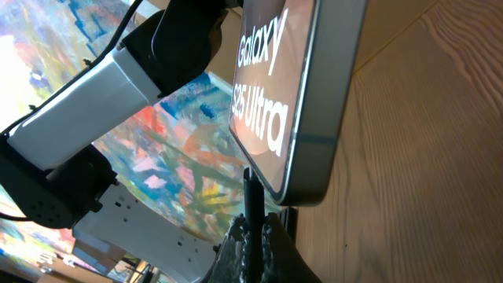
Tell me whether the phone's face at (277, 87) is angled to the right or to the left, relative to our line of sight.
Left

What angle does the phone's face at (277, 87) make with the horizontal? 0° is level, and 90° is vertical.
26°

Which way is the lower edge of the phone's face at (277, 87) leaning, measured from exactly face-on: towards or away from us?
Towards

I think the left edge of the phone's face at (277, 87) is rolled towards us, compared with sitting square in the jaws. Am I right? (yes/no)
No

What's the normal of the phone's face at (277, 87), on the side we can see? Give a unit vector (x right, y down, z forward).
[-0.97, -0.10, -0.23]

